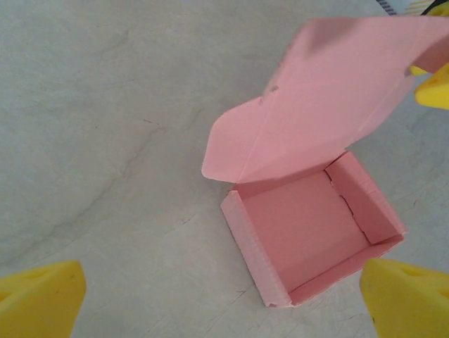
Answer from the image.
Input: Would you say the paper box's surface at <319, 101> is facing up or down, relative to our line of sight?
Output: Down
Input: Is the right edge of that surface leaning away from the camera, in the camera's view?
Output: Yes
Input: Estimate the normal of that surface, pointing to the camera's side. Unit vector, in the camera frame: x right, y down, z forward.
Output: [0.45, 0.76, -0.48]
